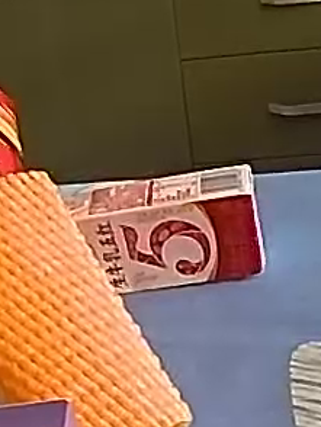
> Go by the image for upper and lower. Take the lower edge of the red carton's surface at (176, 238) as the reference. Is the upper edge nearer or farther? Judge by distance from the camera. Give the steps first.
Normal (right, down, forward): [-0.06, 0.43, -0.90]
Result: nearer
